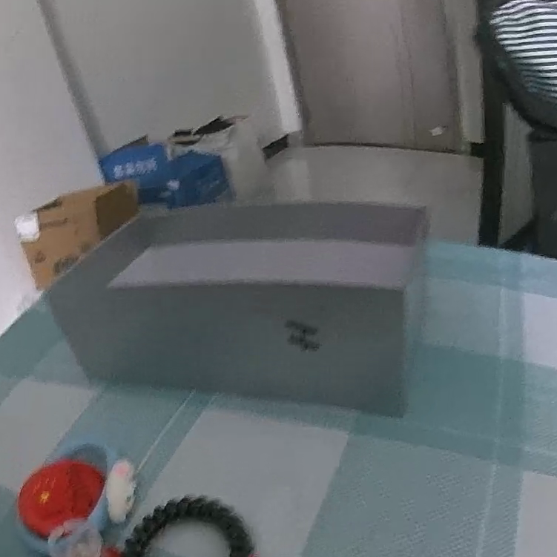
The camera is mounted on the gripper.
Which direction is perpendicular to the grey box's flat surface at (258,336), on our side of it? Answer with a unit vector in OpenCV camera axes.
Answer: [-0.32, 0.48, -0.82]
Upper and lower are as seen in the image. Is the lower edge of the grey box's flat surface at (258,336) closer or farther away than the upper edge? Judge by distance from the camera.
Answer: Farther away.
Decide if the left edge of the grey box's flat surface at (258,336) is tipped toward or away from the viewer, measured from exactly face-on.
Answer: Away.
